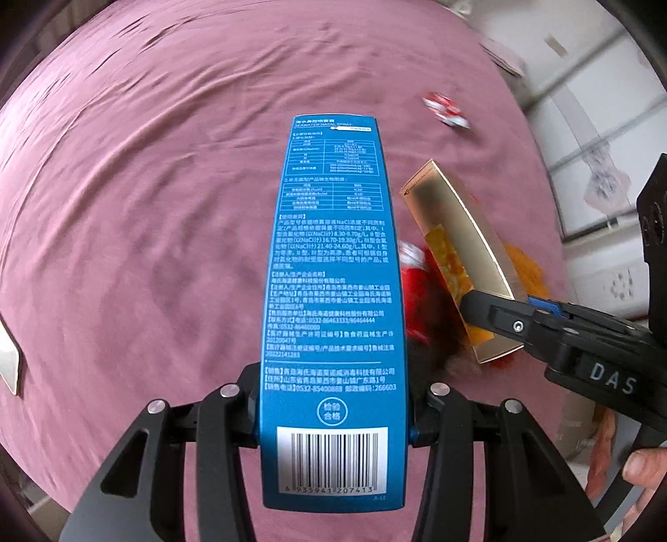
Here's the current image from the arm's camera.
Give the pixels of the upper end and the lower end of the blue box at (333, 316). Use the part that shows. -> (330, 114) and (336, 515)
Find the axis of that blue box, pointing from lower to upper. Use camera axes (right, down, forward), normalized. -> (-0.02, -0.92, 0.40)
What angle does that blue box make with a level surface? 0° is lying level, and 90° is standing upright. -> 10 deg.
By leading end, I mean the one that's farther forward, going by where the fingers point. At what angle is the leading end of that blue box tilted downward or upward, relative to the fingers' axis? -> Up by 53 deg.
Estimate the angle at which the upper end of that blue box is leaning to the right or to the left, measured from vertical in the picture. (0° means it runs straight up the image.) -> Left by 1 deg.
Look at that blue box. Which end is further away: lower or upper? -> Upper.
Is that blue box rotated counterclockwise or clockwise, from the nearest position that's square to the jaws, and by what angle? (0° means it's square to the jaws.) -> CCW by 1 deg.
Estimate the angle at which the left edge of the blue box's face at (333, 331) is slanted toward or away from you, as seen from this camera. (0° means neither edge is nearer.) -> Away by 1 deg.
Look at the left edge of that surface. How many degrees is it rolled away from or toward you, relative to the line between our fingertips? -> Away by 1 deg.
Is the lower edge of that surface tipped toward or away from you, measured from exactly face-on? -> Toward.
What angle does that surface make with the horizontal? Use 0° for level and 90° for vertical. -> 18 deg.
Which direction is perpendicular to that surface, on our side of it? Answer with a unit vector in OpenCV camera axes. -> (-0.01, -0.40, -0.92)
